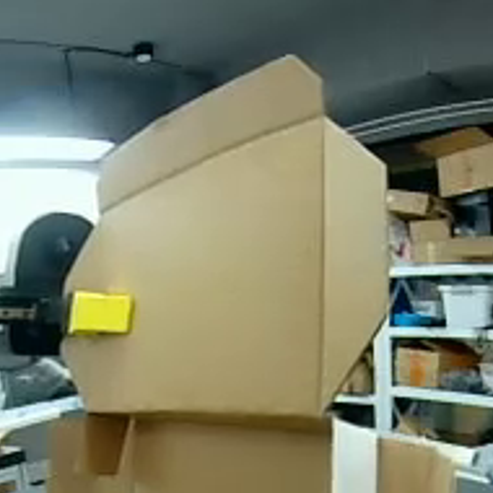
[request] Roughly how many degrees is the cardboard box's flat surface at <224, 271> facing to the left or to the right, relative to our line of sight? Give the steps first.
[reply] Normal (right, down, forward): (-0.72, -0.23, -0.66)
Result: 49° left
